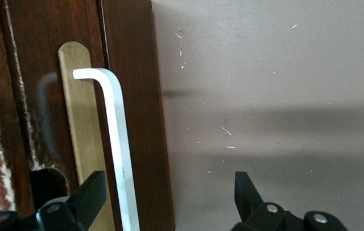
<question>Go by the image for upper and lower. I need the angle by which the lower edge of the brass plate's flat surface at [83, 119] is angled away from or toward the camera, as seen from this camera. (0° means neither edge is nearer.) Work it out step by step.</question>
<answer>Normal (right, down, forward): (0.93, -0.04, -0.36)
Result: toward by 1°</answer>
